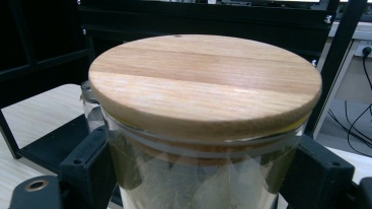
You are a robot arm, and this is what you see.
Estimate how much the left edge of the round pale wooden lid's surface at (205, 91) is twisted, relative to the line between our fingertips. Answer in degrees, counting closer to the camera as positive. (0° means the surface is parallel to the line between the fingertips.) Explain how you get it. Normal (right, down, forward): [0.03, -0.85, -0.52]
Line between the fingertips: [1.00, 0.01, 0.06]
Result: 0
